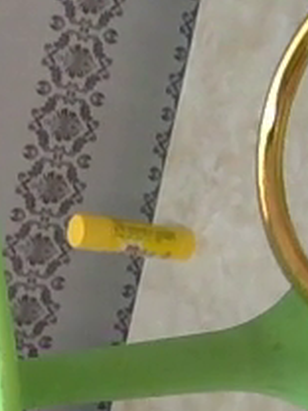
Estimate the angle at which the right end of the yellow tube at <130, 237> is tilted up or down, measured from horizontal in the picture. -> down by 7°
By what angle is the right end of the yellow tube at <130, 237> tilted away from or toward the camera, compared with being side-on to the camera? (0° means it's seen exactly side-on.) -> away from the camera by 32°
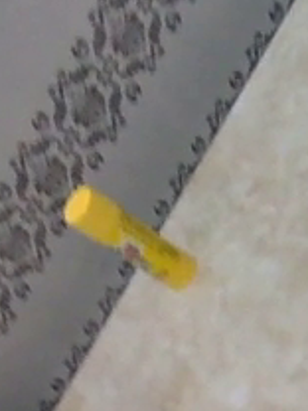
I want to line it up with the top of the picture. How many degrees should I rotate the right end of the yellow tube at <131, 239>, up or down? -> turn it up by 34°
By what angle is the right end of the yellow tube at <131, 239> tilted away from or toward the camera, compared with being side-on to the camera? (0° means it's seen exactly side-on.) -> away from the camera by 33°
